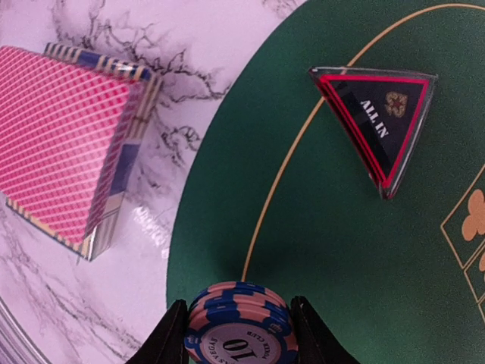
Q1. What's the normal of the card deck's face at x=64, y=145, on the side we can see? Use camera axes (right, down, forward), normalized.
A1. (0.00, 0.11, -0.99)

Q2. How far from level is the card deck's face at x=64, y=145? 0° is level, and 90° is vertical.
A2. 2°

